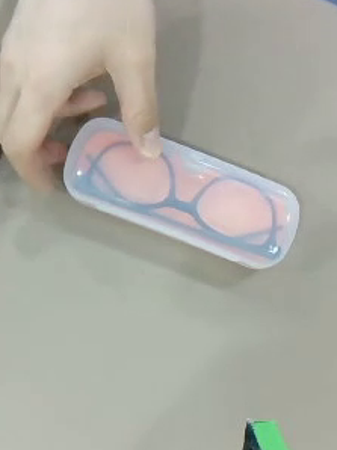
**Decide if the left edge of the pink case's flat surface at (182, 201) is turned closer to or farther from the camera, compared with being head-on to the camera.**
Closer

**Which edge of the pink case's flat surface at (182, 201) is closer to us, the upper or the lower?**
Lower

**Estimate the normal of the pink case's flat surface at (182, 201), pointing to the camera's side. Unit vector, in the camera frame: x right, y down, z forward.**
(0.14, -0.15, -0.98)

